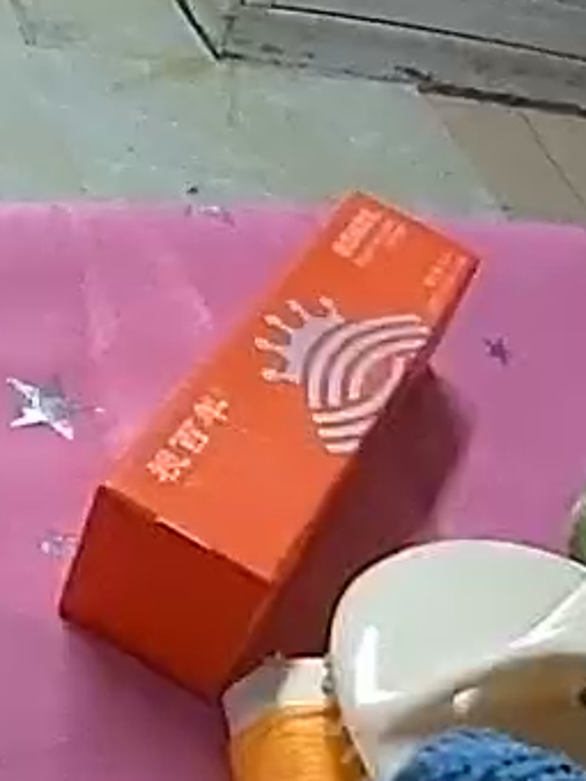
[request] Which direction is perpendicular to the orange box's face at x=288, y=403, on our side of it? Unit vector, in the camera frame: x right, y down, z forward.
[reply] x=0.32, y=-0.73, z=-0.60
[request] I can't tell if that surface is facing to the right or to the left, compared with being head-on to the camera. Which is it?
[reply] right
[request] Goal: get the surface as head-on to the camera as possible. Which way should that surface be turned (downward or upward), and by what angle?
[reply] turn it down by 50°
